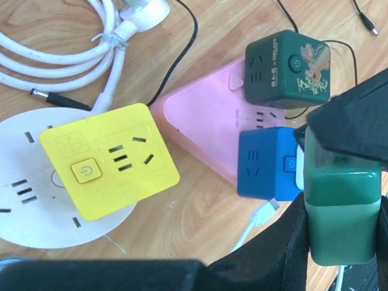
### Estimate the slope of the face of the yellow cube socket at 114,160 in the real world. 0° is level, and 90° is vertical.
2°

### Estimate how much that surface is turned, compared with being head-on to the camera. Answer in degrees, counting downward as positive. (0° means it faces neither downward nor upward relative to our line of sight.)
0

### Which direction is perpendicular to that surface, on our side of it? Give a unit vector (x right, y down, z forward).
(0.24, -0.04, -0.97)

